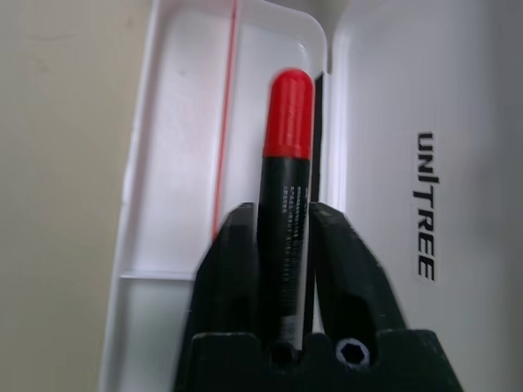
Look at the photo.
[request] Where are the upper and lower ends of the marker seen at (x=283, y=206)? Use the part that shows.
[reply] (x=292, y=68) and (x=273, y=346)
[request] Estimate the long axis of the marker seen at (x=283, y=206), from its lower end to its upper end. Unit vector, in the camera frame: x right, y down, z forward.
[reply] (0.08, -0.98, 0.18)
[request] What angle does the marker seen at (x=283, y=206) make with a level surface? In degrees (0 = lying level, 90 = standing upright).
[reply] 1°.
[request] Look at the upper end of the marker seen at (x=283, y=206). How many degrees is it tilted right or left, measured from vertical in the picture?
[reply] Right by 4°.
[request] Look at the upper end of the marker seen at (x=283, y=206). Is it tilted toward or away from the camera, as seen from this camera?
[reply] Away.
